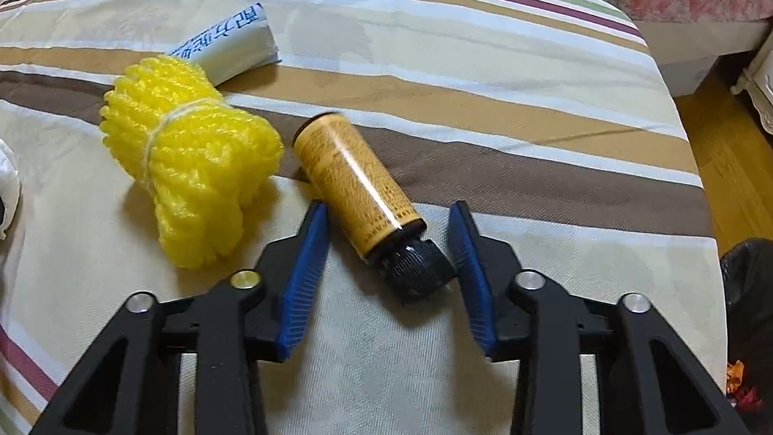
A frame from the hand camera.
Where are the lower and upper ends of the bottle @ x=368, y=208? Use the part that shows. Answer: x=432, y=294 and x=308, y=119
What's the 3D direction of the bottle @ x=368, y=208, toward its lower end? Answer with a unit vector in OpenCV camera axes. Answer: (0.57, 0.78, -0.25)
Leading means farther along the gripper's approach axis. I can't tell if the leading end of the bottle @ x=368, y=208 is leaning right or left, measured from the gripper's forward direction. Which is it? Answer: Left.
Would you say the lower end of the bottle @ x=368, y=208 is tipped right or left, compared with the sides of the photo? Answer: Right.
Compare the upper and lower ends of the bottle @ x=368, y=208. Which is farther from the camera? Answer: Upper.
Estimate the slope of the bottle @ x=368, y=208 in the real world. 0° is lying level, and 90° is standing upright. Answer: 4 degrees.
